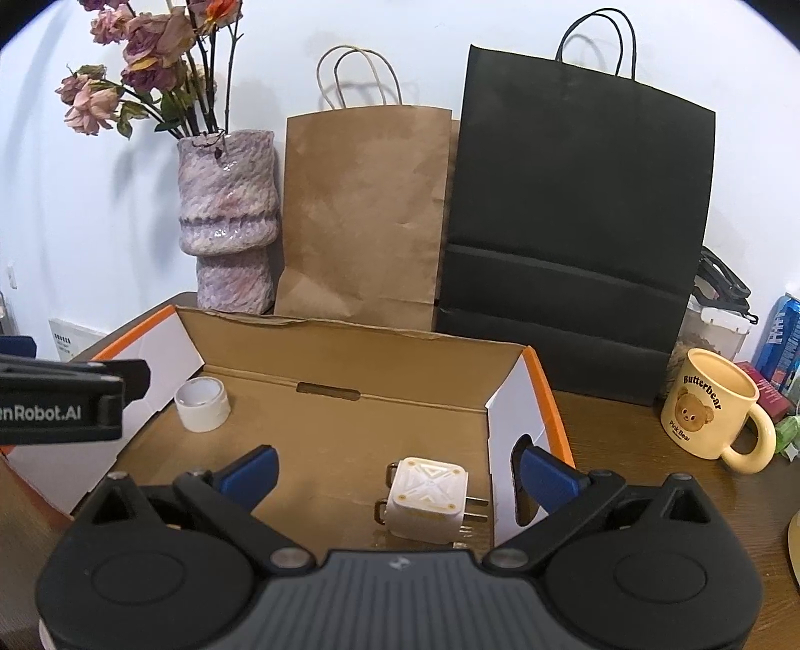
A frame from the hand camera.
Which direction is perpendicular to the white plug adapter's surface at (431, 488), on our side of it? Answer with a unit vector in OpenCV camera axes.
(0.06, -0.89, -0.45)
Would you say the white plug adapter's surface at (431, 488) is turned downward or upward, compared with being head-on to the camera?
up
